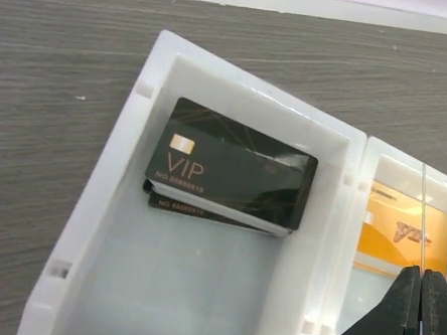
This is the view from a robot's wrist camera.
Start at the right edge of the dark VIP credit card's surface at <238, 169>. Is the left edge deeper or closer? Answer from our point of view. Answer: Closer.
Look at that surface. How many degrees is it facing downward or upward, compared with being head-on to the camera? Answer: Upward by 10°.
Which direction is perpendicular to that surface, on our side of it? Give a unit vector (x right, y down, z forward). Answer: (0.20, -0.17, -0.96)
